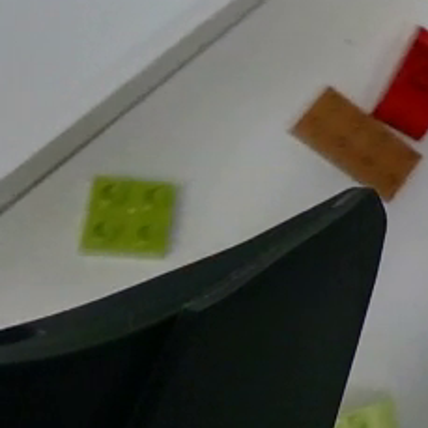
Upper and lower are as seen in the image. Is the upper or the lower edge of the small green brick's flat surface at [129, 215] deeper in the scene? upper
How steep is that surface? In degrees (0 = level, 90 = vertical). 2°
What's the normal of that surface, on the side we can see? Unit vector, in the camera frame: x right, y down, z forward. [0.08, -0.19, -0.98]
